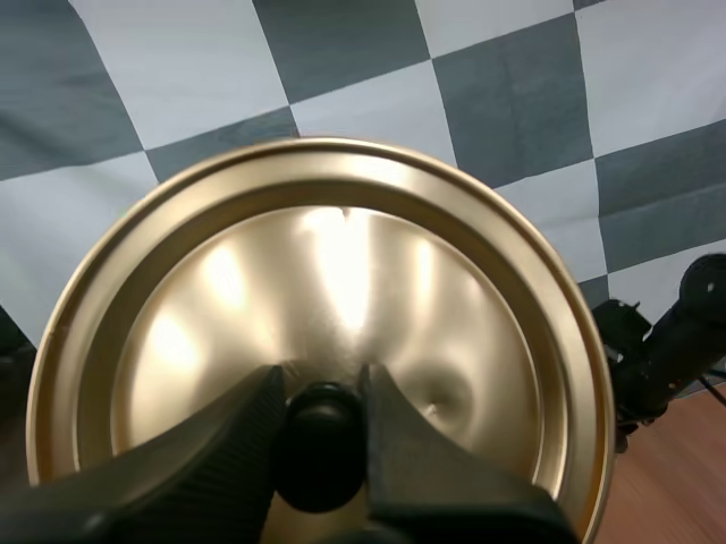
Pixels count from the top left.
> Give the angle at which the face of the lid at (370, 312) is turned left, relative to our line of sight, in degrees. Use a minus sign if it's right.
1
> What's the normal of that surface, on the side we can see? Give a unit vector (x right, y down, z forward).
[-0.04, -0.05, -1.00]
